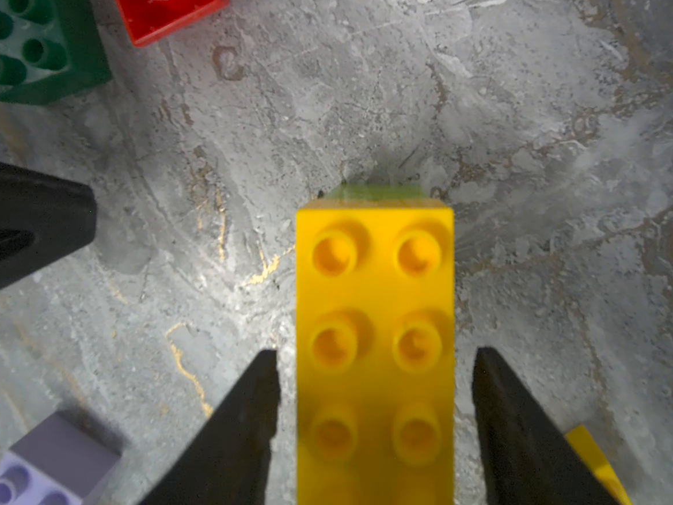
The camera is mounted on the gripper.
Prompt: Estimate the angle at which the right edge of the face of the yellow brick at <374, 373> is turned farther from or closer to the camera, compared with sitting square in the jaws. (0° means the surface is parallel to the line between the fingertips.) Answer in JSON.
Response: {"direction": "farther", "degrees": 3}

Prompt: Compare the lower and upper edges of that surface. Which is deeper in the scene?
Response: Lower

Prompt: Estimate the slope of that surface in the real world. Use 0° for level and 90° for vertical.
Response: 3 deg

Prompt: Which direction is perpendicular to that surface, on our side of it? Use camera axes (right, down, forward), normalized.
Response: [-0.07, 0.24, -0.97]

